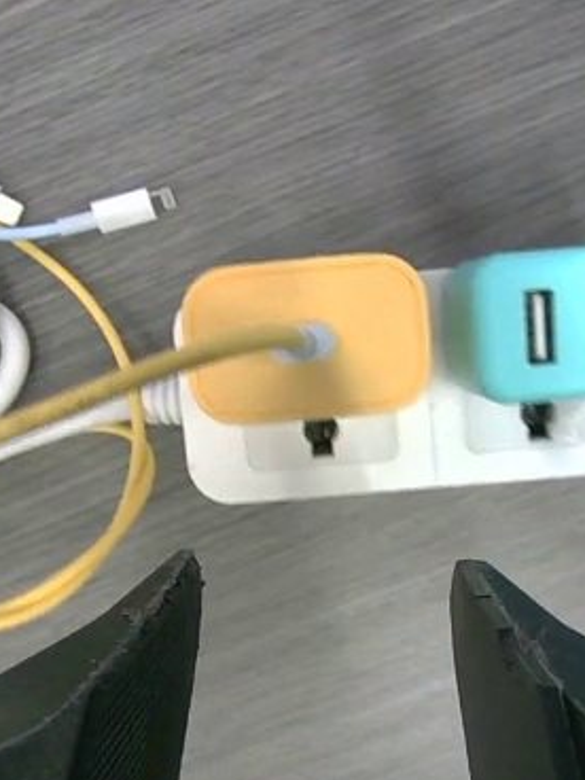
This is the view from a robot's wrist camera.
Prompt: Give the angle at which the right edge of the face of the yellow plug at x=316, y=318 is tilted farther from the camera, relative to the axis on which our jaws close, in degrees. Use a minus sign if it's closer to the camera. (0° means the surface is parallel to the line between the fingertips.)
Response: 0

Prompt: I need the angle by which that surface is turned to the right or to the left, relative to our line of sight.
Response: 2° left

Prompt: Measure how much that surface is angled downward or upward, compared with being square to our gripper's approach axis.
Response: 42° up

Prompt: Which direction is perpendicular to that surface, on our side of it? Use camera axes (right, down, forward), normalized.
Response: [-0.06, 0.04, -1.00]

